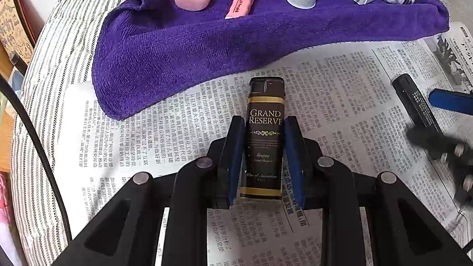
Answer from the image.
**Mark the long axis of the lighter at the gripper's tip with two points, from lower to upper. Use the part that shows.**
(264,199) and (267,76)

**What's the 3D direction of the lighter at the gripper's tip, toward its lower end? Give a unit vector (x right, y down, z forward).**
x=-0.07, y=0.97, z=-0.22

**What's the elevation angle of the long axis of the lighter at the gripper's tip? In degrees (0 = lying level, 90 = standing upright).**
4 deg

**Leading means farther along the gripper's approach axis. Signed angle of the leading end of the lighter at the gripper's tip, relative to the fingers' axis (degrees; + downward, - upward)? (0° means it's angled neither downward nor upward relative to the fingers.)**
-44

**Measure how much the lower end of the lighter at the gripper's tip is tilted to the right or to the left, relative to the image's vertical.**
1 deg to the left

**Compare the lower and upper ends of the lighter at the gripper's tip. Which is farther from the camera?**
the upper end

